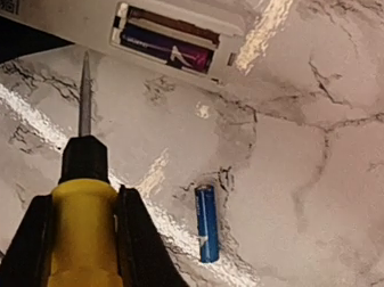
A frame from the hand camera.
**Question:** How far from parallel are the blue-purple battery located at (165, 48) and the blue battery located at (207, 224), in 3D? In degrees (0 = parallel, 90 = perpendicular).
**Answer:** 61 degrees

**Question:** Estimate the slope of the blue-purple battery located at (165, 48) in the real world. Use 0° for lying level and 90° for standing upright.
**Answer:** 3 degrees

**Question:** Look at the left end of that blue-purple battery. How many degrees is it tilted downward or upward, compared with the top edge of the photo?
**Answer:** Upward by 20 degrees

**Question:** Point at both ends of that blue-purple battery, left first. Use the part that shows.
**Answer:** (121, 32) and (209, 64)

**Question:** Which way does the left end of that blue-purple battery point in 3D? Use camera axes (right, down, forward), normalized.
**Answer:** x=-0.93, y=-0.36, z=-0.05

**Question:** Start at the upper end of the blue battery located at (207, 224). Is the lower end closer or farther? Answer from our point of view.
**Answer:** Farther

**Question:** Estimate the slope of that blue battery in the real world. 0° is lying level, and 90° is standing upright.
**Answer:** 3 degrees

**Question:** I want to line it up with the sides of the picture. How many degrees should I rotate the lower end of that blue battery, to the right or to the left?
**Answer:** Turn it to the left by 4 degrees

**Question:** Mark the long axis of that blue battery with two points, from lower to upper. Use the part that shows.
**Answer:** (209, 262) and (204, 186)

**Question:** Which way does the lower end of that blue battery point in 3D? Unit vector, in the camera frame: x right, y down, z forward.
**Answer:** x=0.12, y=0.99, z=0.09

